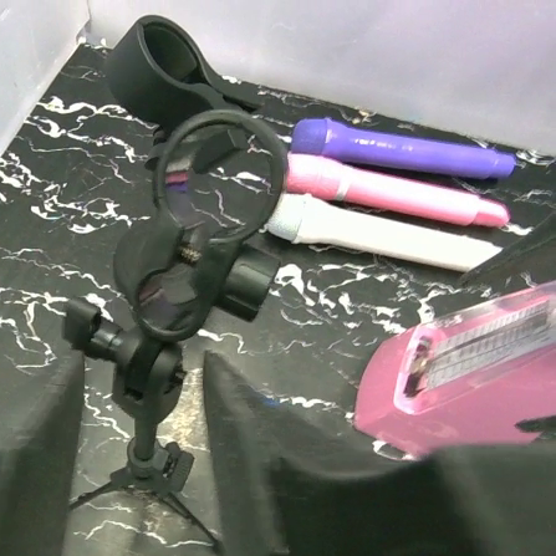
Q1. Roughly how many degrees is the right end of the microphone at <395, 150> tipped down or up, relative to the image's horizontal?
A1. Down by 9 degrees

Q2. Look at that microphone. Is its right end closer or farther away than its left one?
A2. Farther away

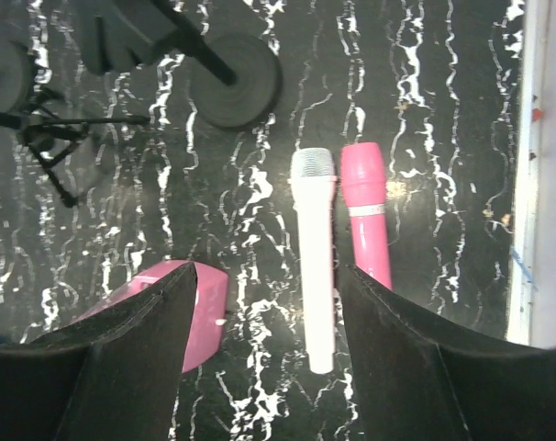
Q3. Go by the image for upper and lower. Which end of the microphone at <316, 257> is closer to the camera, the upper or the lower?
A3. The upper end

